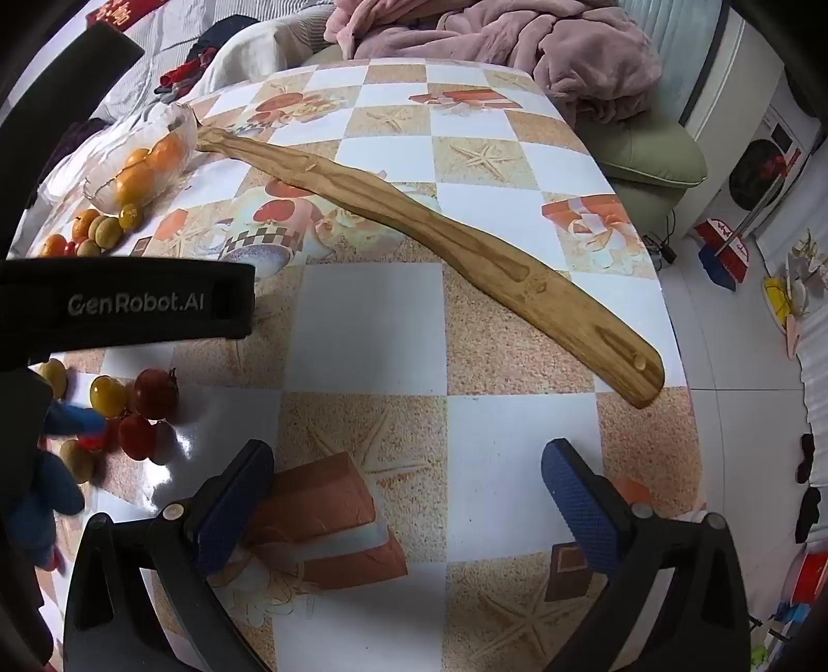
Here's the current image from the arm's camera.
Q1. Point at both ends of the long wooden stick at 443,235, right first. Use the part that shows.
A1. 660,390 and 197,135

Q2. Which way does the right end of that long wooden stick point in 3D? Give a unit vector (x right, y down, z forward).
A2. x=0.79, y=0.56, z=-0.26

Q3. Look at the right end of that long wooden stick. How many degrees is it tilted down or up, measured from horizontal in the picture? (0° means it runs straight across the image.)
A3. 29 degrees down

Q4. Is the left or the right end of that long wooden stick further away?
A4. left

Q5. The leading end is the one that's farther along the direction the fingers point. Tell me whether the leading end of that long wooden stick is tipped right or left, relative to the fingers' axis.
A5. left

